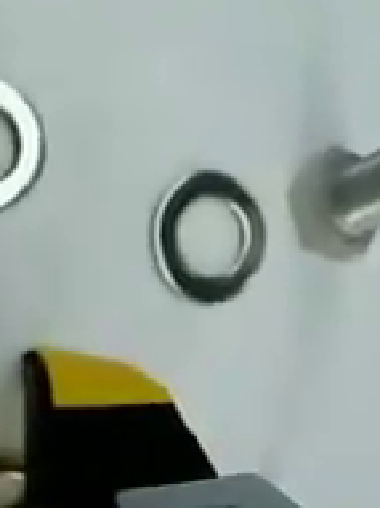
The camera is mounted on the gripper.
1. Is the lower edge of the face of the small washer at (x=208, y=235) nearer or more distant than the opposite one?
Nearer
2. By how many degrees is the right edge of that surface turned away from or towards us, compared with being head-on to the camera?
Away from us by 30 degrees
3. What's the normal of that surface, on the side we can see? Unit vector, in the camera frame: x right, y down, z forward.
(0.47, -0.11, -0.87)
